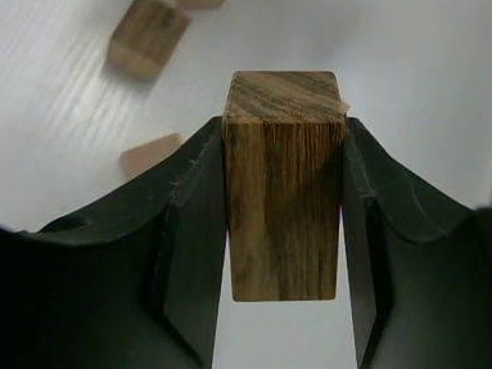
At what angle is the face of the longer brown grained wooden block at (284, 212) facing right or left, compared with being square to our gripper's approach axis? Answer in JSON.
{"direction": "right", "degrees": 2}

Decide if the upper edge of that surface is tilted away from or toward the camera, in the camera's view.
Toward

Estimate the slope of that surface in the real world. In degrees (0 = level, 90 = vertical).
39 degrees

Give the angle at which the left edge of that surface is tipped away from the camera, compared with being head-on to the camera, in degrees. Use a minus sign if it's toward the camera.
0

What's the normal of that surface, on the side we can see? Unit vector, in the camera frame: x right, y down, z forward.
x=-0.07, y=0.57, z=-0.82

